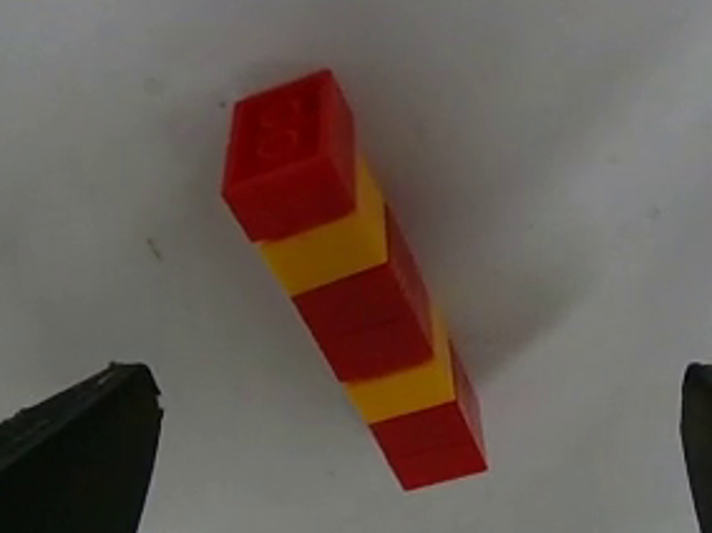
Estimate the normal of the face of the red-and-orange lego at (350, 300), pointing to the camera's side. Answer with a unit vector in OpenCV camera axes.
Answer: x=-0.02, y=0.59, z=-0.81
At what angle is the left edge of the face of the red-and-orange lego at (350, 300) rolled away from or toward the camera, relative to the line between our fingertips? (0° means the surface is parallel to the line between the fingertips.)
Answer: 3° toward
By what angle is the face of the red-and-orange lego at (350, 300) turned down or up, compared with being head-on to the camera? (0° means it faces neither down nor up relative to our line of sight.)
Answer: 38° down
